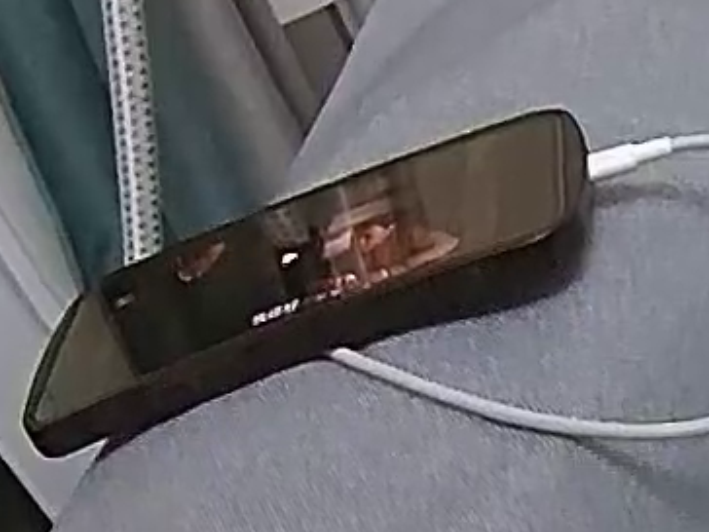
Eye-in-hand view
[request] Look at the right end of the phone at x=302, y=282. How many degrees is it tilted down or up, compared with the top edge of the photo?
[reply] up by 23 degrees
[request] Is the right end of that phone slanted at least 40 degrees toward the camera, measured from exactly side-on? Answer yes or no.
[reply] no
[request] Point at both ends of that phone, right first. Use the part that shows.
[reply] x=594, y=171 and x=20, y=411
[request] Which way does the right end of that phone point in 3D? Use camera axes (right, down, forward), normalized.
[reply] (0.92, -0.33, -0.21)
